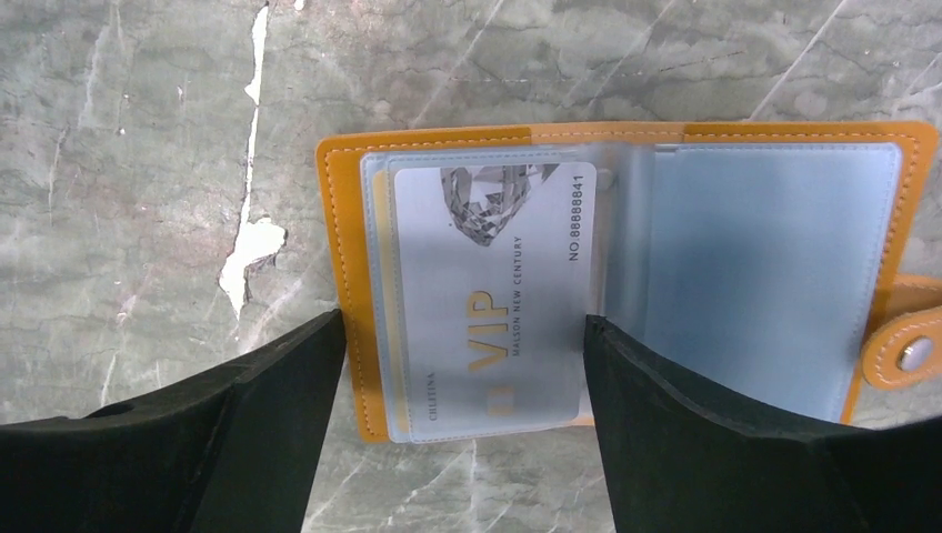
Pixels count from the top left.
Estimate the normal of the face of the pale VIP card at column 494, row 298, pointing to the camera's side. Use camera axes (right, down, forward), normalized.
(0.04, 0.37, -0.93)
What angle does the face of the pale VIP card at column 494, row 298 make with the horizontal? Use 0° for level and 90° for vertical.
1°
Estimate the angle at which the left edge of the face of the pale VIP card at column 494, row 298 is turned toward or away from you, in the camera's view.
5° toward
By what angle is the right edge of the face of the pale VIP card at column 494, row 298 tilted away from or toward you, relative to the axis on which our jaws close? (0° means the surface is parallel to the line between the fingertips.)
4° away
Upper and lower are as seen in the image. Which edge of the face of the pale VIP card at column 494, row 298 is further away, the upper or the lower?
lower
